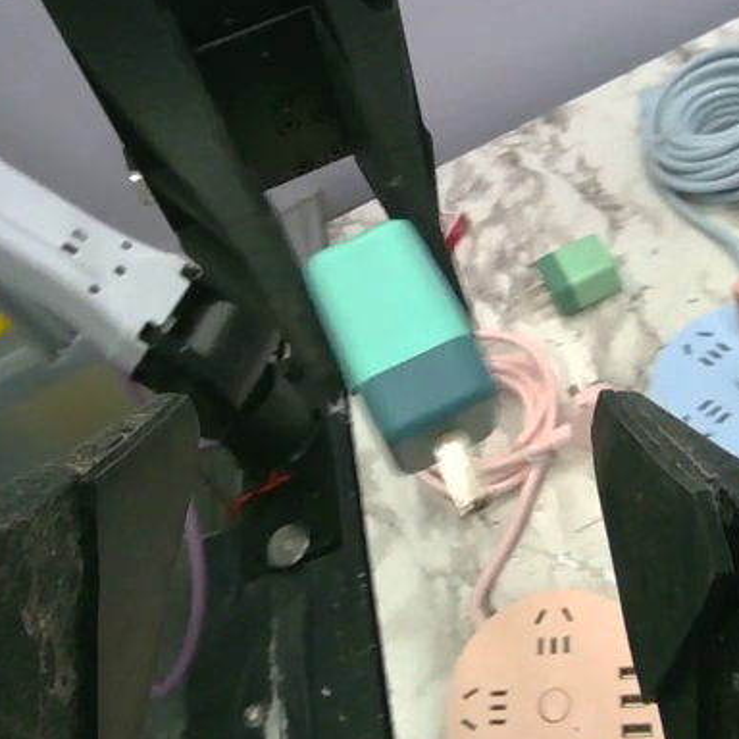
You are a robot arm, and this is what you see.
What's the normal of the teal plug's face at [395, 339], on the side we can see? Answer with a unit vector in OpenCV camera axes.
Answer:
(-0.15, -0.32, -0.94)
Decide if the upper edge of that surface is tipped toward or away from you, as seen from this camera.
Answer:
away
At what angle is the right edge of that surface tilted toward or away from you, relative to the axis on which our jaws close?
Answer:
5° toward
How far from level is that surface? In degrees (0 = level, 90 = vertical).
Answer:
29°
